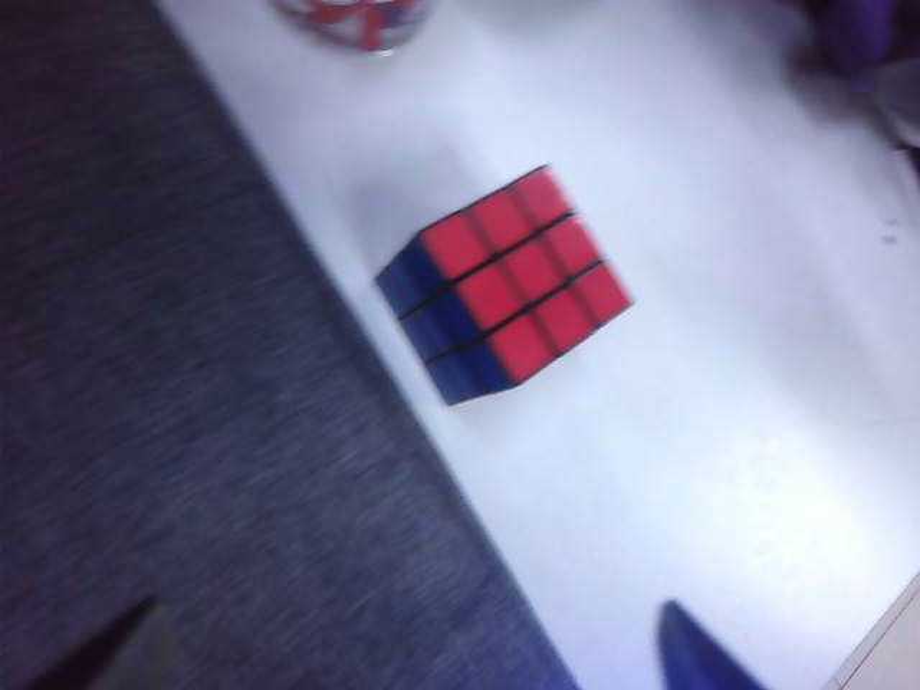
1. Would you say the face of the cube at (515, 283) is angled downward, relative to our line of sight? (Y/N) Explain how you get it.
Normal (right, down, forward): (0.39, -0.20, -0.90)
Result: N
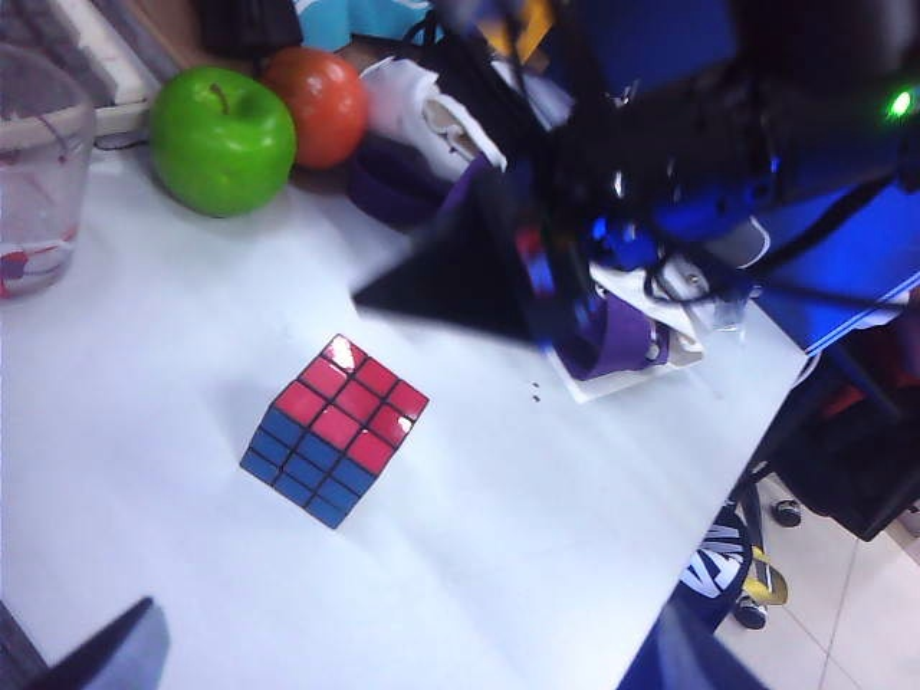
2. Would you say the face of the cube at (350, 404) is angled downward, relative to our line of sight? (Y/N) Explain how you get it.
Normal (right, down, forward): (0.44, -0.49, -0.75)
Result: N
